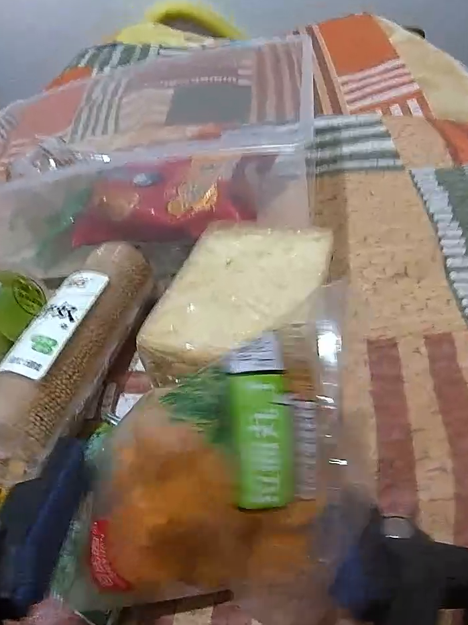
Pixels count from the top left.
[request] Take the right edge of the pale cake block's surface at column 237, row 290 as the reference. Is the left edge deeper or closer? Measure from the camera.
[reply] deeper
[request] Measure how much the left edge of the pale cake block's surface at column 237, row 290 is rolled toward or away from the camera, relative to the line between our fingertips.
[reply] away from the camera by 14 deg
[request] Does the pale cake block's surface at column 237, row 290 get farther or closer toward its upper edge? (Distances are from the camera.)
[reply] farther
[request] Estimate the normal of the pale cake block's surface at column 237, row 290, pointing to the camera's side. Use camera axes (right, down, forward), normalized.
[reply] (-0.16, -0.71, -0.68)
